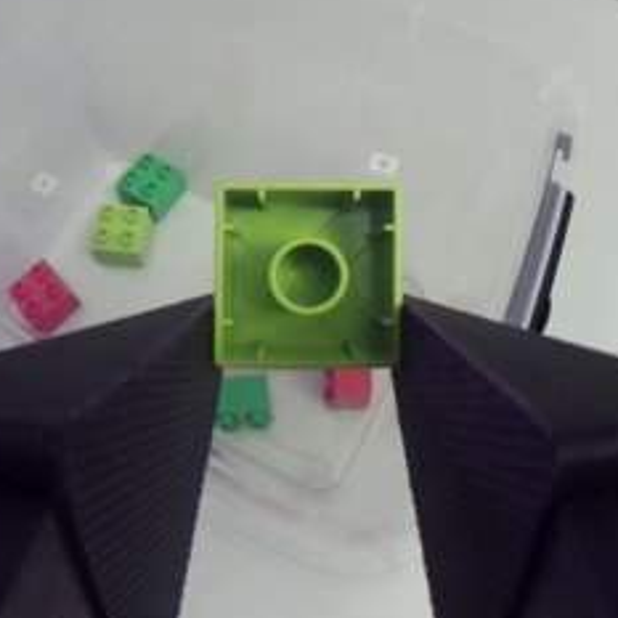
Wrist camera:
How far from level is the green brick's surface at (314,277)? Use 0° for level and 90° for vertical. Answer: 17°
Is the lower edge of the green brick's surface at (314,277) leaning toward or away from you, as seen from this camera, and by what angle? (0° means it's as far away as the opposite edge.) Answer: Toward by 7°
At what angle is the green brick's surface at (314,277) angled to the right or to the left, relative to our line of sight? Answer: Right by 3°
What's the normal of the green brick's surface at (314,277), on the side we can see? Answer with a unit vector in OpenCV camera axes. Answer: (0.04, -0.07, -1.00)
